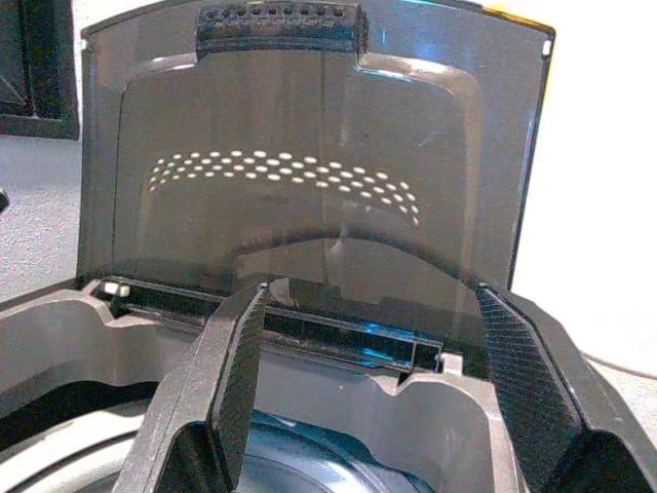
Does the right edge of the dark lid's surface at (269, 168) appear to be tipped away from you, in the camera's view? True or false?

False

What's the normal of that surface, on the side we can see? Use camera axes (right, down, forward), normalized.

x=-0.33, y=0.19, z=-0.92

